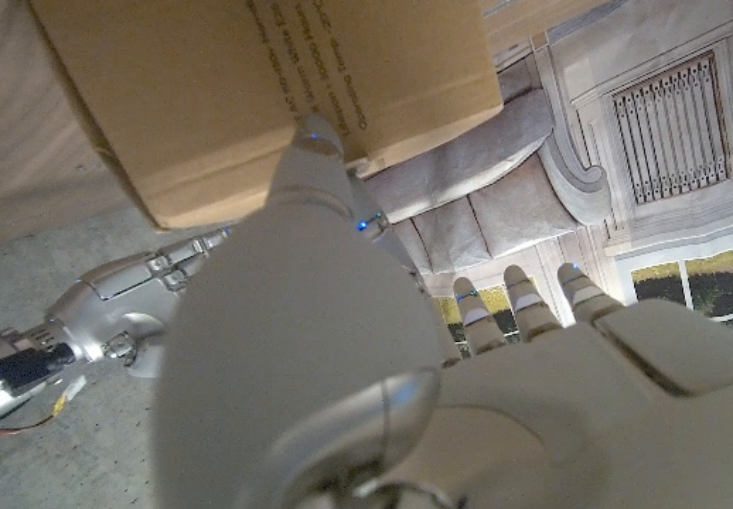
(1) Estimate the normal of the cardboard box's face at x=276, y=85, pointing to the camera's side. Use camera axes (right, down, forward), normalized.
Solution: [0.00, 0.25, -0.97]
